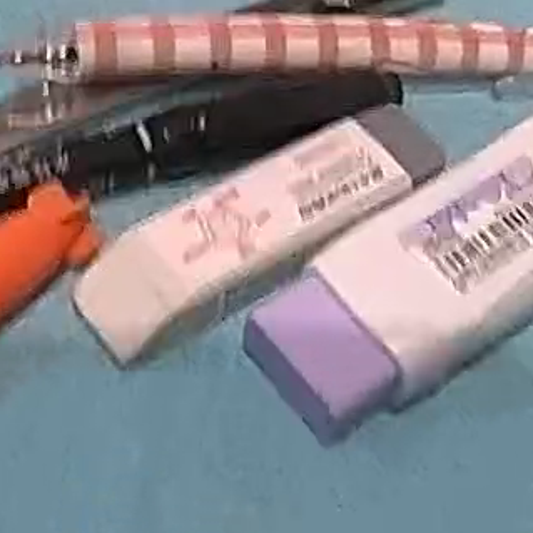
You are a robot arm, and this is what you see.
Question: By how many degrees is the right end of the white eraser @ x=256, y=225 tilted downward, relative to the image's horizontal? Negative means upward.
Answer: -31

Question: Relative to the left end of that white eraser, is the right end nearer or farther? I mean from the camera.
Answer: Farther

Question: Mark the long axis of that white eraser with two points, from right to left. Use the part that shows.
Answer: x=424, y=124 and x=88, y=330

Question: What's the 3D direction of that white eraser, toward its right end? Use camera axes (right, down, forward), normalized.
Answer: (0.76, -0.49, 0.44)

